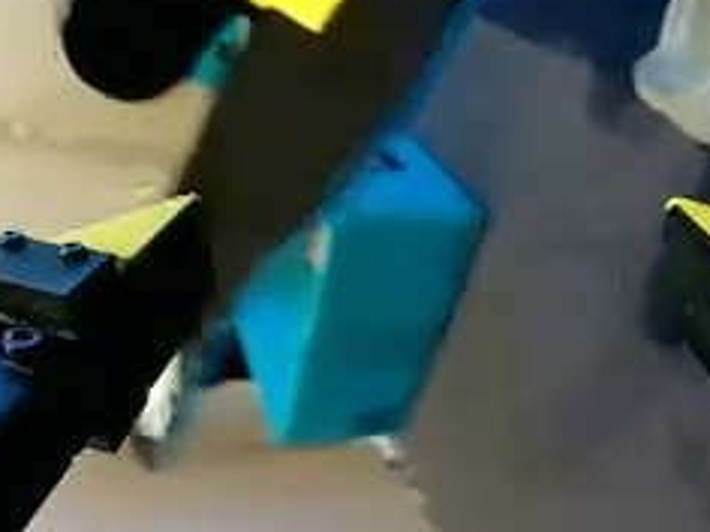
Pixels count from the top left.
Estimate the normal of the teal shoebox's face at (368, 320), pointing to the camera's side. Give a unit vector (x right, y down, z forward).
[0.33, 0.57, -0.75]
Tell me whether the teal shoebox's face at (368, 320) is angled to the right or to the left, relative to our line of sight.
To the right
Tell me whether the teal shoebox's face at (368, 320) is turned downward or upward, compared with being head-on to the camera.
Downward
